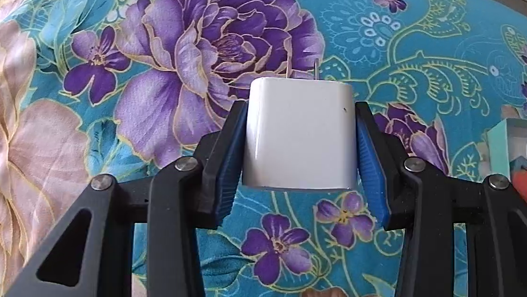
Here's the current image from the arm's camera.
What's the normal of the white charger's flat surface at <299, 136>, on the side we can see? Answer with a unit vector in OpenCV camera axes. (-0.04, -0.18, -0.98)
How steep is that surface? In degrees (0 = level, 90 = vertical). 10°
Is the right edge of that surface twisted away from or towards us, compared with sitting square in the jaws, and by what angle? 3° away from us
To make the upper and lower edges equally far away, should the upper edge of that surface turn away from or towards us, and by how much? turn it 13° towards us
